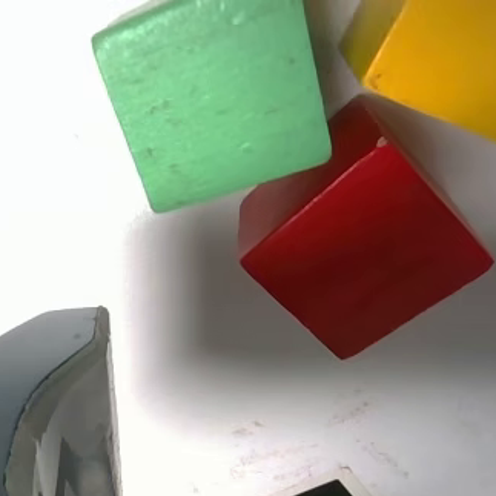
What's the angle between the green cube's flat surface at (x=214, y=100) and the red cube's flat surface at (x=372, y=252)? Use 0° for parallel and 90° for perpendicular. 2 degrees.
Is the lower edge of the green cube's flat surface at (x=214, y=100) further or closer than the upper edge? Further.
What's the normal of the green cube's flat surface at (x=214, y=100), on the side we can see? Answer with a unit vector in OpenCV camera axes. [0.03, 0.46, -0.89]
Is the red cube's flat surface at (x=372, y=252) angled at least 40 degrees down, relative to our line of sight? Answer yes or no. No.
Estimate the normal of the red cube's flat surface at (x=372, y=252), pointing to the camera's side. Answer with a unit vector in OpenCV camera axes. [0.01, 0.43, -0.90]
